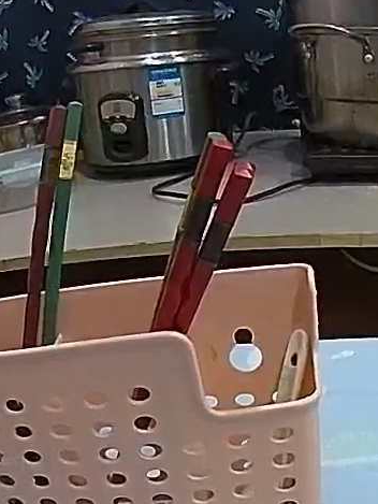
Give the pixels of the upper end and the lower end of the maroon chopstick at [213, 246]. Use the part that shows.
[247, 161] and [179, 331]

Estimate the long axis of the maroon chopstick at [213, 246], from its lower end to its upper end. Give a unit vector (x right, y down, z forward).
(0.29, -0.80, -0.52)

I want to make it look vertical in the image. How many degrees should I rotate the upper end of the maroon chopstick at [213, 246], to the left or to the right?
turn it left by 22°

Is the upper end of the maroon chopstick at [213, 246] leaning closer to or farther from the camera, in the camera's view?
closer

